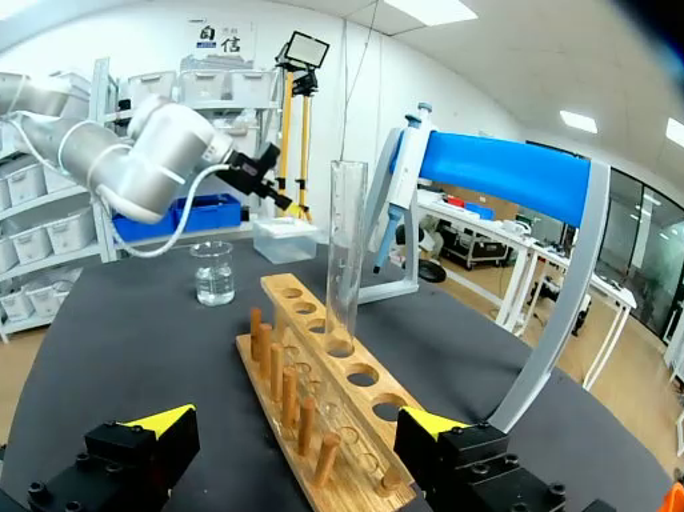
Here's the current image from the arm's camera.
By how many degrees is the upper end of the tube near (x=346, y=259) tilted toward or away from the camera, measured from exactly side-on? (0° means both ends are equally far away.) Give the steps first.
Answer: Ends: upper (x=350, y=162); lower (x=338, y=356)
Axis, lower to upper (right, down, forward): (0.05, -0.93, -0.36)
Result: toward the camera by 25°
